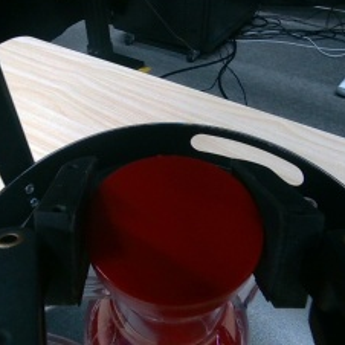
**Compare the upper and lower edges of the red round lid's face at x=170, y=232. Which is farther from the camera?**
Upper

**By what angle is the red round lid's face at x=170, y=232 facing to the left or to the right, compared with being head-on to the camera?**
Right by 4°

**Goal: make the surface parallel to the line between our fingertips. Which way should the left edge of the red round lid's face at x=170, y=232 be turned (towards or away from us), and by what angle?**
Turn it towards us by 2°

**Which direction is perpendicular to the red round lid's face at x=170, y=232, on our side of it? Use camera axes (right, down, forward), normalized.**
(0.06, -0.68, -0.73)

